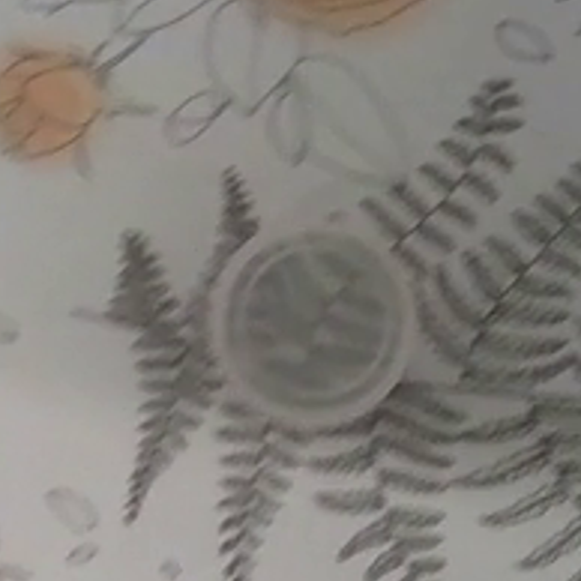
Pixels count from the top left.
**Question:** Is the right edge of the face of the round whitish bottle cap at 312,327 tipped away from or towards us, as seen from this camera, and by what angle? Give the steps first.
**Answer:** Normal (right, down, forward): (-0.07, 0.02, -1.00)
Result: 3° towards us

